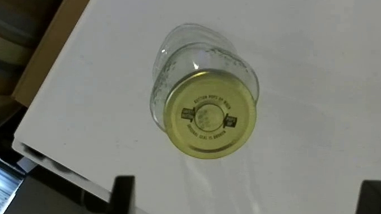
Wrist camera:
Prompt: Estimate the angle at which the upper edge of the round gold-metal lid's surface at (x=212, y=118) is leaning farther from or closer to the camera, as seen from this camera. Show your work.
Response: Normal (right, down, forward): [0.05, 0.38, -0.92]
Result: Closer by 24°

